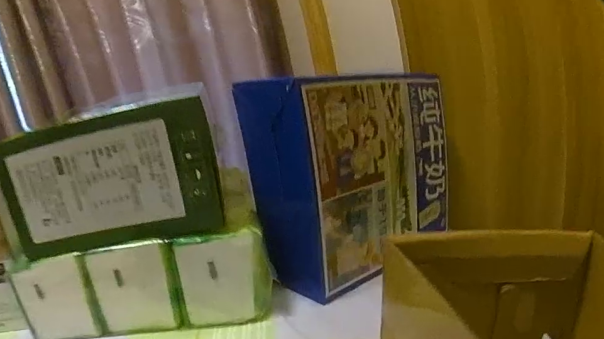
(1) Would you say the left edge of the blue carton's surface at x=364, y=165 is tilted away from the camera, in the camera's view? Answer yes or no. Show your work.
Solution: Normal (right, down, forward): x=0.72, y=0.08, z=-0.69
Result: no
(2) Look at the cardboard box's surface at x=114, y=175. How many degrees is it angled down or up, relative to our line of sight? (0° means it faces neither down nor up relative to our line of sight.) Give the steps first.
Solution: Normal (right, down, forward): x=0.16, y=0.21, z=-0.96
Result: down by 14 degrees
